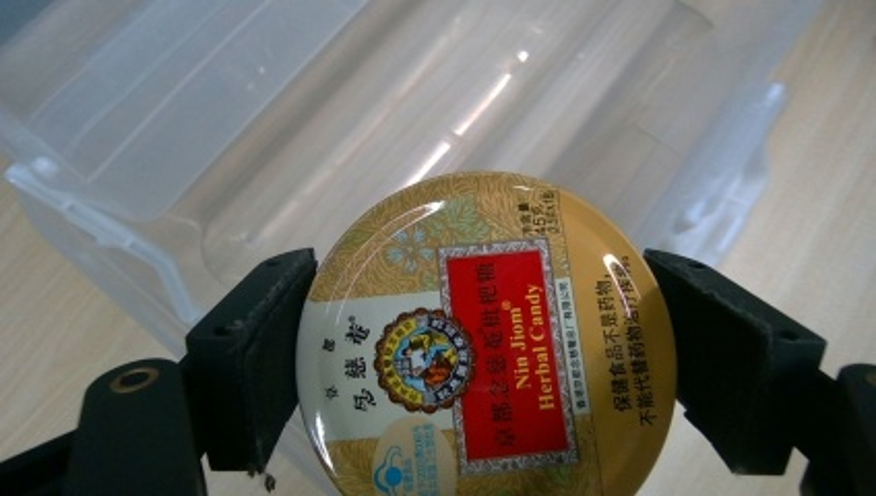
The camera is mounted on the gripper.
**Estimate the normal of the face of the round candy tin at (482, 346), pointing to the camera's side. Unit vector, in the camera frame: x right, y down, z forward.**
[0.00, -0.15, -0.99]

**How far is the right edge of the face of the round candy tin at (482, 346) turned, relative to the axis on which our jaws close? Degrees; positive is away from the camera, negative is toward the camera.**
0

